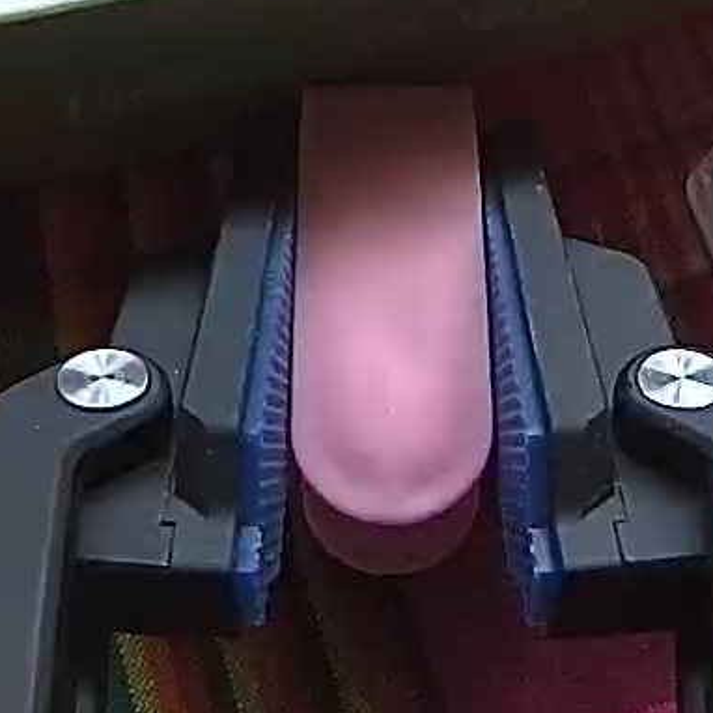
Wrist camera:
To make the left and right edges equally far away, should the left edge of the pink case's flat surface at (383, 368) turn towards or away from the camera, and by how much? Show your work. Normal (right, down, forward): (0.05, -0.33, -0.94)
Result: Turn it 4° away from the camera
